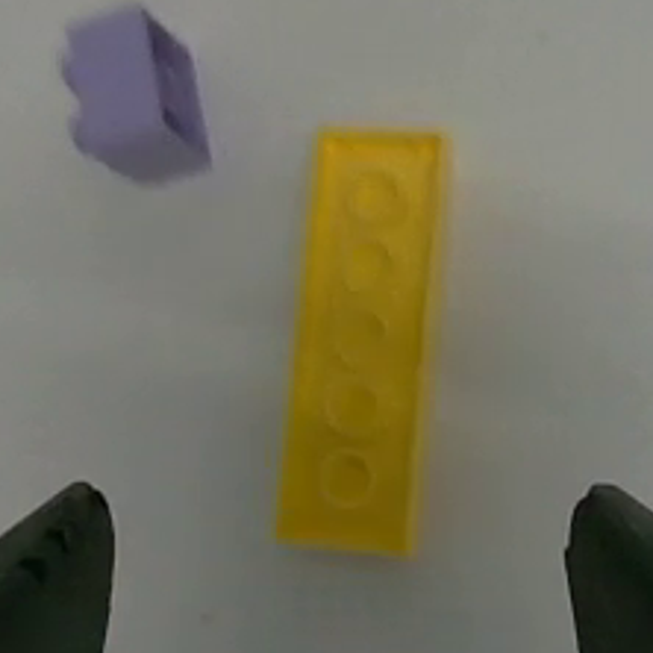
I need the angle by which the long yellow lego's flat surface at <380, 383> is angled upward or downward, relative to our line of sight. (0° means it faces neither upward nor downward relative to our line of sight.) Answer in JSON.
{"direction": "up", "degrees": 7}

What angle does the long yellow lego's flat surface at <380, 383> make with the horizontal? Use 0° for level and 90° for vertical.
6°.

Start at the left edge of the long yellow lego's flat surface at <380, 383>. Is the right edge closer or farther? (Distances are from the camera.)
Closer.

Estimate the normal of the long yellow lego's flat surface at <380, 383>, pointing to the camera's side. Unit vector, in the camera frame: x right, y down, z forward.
[-0.34, -0.16, -0.92]

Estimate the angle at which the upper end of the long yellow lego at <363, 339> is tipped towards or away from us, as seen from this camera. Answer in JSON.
{"direction": "away", "degrees": 9}

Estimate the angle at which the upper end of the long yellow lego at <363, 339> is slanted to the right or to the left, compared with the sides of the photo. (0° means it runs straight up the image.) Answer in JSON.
{"direction": "right", "degrees": 5}

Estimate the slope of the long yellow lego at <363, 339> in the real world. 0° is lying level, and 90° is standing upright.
2°.

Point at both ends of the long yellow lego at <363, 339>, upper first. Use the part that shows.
<382, 128> and <344, 550>

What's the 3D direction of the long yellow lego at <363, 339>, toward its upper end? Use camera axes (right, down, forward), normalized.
[0.09, -0.98, 0.15]

